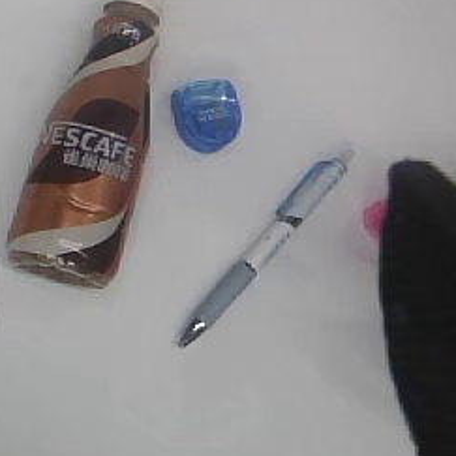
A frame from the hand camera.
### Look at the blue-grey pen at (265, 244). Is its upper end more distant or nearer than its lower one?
More distant.

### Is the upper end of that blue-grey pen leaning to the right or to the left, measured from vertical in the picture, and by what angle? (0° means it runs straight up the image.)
40 deg right.

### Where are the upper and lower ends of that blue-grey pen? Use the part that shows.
(347, 146) and (181, 346)

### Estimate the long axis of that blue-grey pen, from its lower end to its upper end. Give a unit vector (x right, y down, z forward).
[0.64, -0.72, 0.27]

